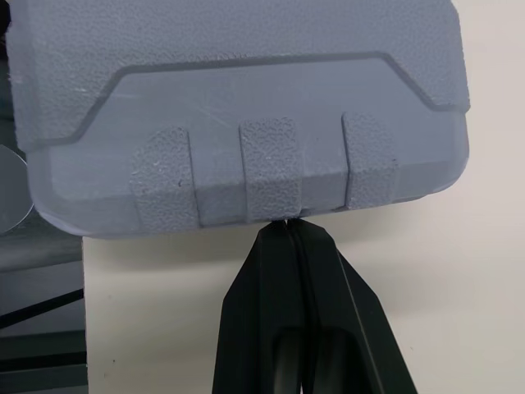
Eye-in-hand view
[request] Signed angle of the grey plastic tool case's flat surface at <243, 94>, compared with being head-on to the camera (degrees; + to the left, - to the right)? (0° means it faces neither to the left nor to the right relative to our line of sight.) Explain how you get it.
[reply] Normal (right, down, forward): x=0.10, y=-0.05, z=-0.99
Result: -3
